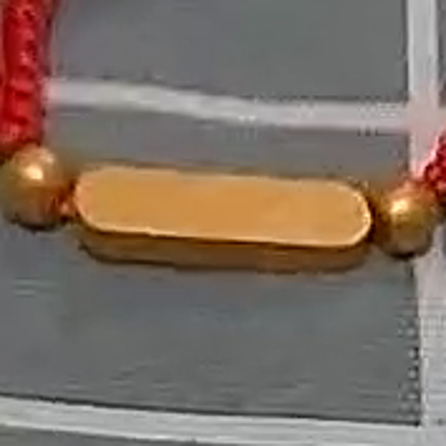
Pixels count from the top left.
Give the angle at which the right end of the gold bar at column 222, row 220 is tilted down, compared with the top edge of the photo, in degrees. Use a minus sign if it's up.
4
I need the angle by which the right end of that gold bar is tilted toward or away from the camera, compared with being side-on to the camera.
0 deg.
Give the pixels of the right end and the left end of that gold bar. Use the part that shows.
column 375, row 228 and column 70, row 209
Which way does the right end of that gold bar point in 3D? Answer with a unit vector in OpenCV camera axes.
(1.00, 0.06, 0.00)
